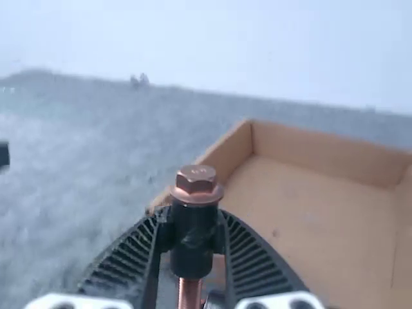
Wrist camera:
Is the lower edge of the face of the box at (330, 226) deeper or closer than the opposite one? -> Closer.
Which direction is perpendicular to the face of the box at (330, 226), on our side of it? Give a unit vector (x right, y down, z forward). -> [-0.07, -0.81, -0.58]
